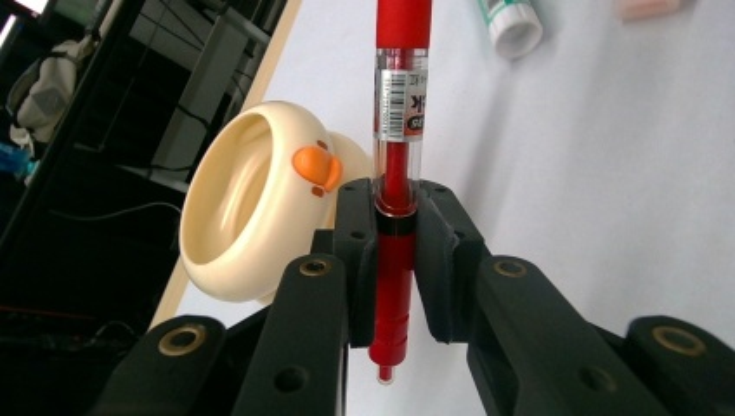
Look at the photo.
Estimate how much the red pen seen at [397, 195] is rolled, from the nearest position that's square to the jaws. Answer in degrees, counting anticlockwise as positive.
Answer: -1
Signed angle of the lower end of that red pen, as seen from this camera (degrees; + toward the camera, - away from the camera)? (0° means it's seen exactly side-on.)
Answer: -17
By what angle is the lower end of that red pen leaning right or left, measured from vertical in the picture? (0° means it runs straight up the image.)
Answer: 2° left.
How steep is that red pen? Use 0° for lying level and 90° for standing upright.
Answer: 29°.
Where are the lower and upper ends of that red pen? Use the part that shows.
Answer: [390, 382] and [403, 0]
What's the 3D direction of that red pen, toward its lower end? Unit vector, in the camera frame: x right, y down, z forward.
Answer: x=-0.01, y=0.96, z=0.26
